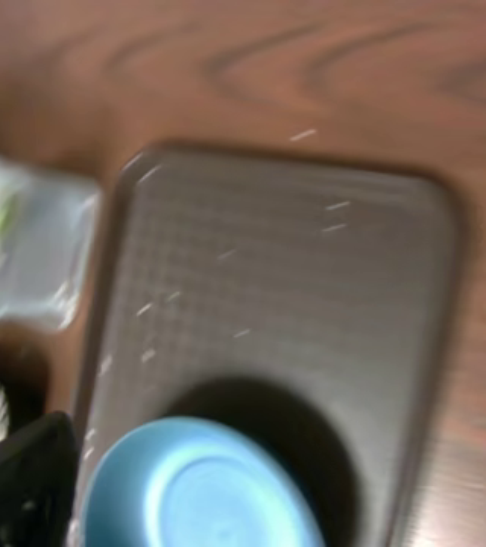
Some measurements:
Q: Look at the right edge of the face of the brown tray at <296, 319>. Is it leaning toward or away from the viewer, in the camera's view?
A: toward
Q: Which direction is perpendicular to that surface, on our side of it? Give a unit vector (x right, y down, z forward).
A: x=-0.47, y=-0.05, z=-0.88
